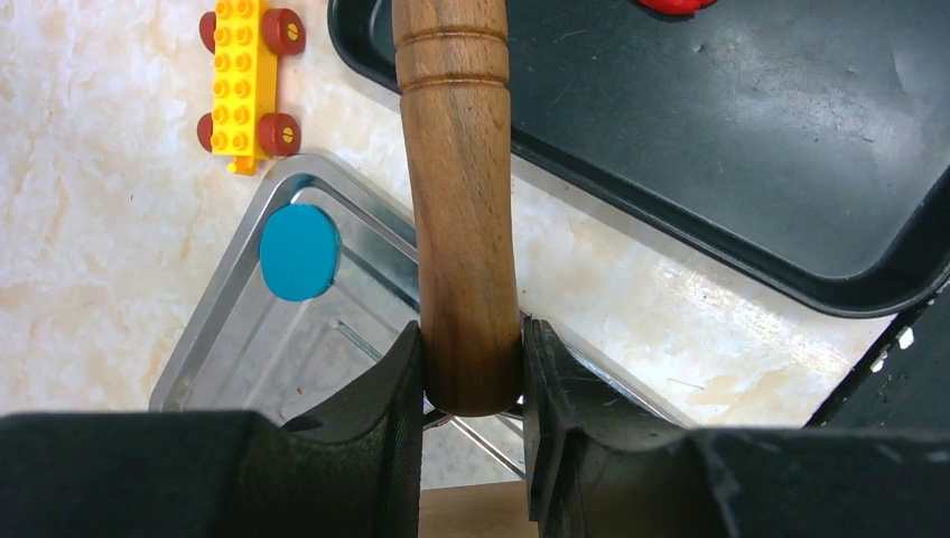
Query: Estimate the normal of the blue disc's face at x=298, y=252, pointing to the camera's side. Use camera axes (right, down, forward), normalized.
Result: [-0.27, 0.09, -0.96]
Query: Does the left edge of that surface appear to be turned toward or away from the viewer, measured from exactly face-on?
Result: Away.
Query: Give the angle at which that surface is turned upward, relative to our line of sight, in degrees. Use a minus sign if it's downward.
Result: -4
